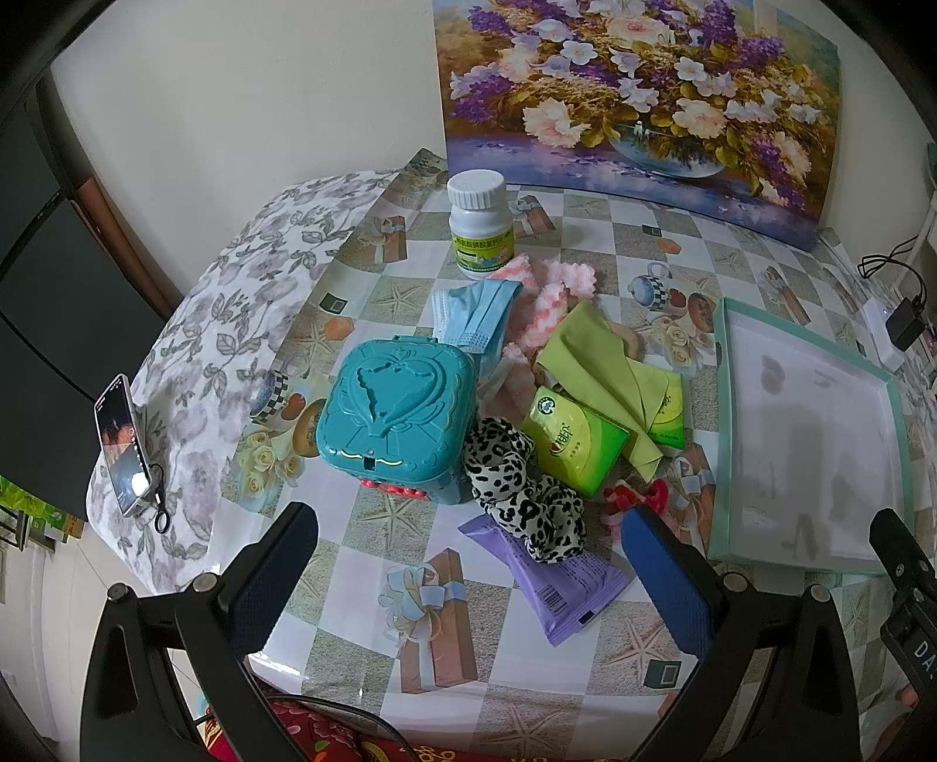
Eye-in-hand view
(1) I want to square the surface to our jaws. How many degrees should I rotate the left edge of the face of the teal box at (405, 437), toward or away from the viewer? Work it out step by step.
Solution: Normal (right, down, forward): x=-0.12, y=-0.47, z=-0.87
Line between the fingertips: x=1.00, y=0.01, z=0.02
Result: turn it toward the viewer by 8°
